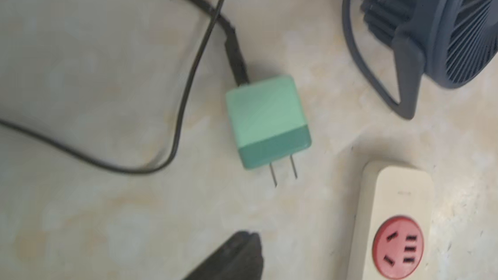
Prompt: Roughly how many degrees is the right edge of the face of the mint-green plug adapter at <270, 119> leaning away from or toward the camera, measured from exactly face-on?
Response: 0°

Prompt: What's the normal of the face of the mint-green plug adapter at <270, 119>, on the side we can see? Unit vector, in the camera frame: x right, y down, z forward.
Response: (-0.06, 0.02, -1.00)

